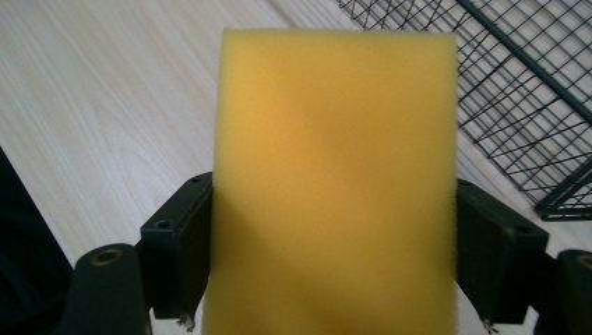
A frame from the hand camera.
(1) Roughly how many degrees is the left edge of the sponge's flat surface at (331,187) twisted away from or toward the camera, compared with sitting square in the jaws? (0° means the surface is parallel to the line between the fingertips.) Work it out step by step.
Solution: Normal (right, down, forward): [-0.03, -0.04, -1.00]
Line between the fingertips: [1.00, 0.01, 0.01]
Result: 2 degrees away
